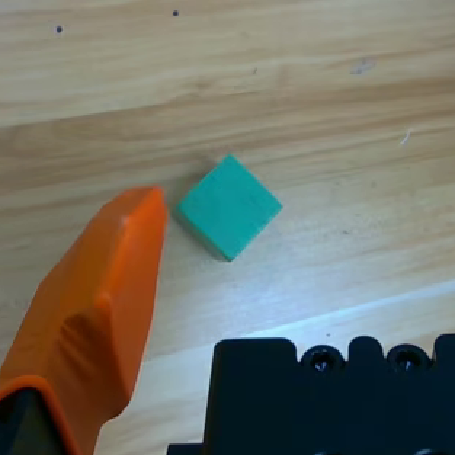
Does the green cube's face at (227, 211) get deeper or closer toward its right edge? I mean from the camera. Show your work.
Normal (right, down, forward): (0.15, -0.05, -0.99)
Result: deeper

